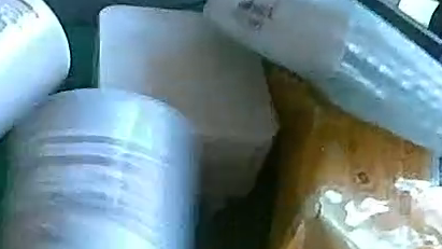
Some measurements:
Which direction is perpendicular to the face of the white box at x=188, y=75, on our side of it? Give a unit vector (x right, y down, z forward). (0.17, -0.67, -0.72)
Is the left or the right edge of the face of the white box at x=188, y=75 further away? right
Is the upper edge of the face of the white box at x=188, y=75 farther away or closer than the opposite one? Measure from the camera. farther away
